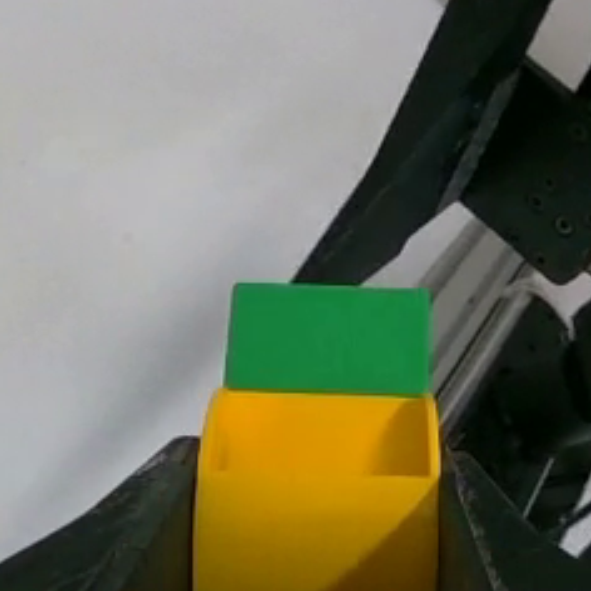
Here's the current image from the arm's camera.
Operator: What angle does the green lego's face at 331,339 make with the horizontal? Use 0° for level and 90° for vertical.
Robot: 38°
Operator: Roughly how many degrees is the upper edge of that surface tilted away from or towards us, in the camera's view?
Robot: 30° away
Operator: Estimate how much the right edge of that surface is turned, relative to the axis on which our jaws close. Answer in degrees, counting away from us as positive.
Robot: 2
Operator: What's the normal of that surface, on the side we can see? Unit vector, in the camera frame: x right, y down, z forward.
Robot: [-0.02, -0.54, -0.84]
